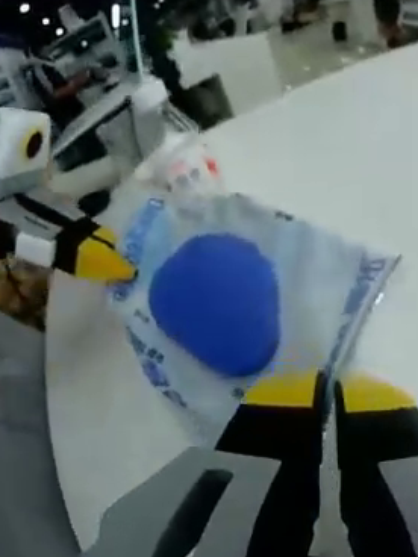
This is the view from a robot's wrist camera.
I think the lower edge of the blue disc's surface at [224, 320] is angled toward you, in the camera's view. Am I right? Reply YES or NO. YES
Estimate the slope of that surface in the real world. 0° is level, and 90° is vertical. 20°.
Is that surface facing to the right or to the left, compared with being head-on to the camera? To the left.
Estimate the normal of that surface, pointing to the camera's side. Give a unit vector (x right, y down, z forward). x=-0.62, y=-0.31, z=-0.72
